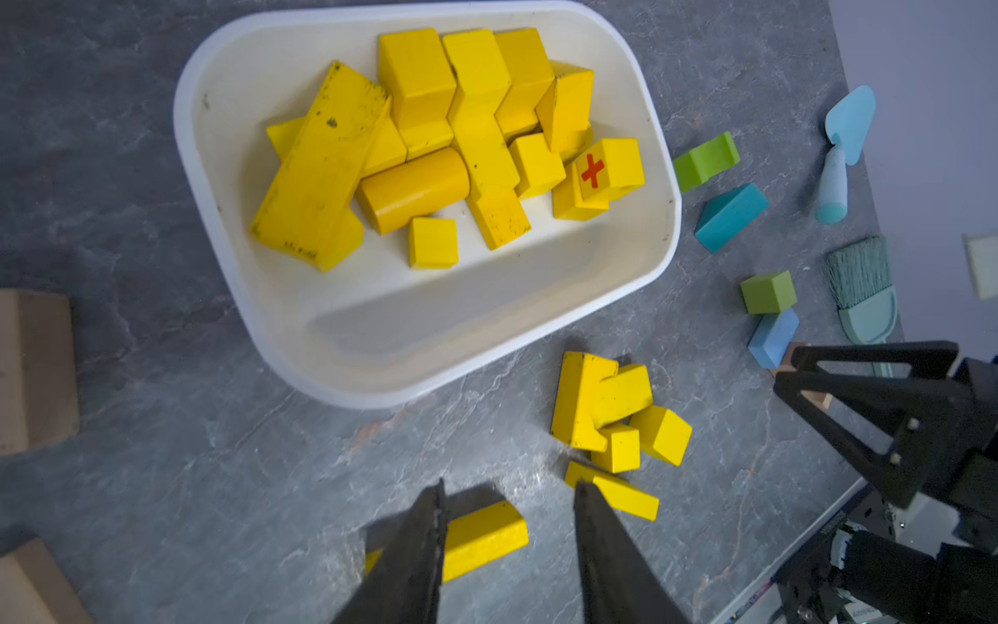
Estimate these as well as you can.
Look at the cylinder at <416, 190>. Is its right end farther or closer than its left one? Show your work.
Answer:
Ends: right <465, 165>; left <366, 215>
Axis, left to right (right, down, forward): [0.78, -0.52, 0.34]
Result: farther
